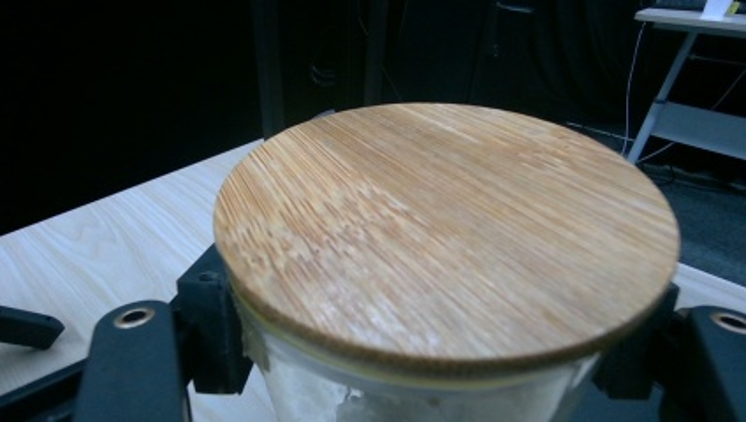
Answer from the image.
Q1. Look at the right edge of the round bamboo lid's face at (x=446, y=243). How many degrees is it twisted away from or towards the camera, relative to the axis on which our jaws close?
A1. 1 deg towards

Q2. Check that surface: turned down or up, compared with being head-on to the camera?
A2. Up

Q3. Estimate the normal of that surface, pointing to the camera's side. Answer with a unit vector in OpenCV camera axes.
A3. x=-0.01, y=-0.79, z=-0.61

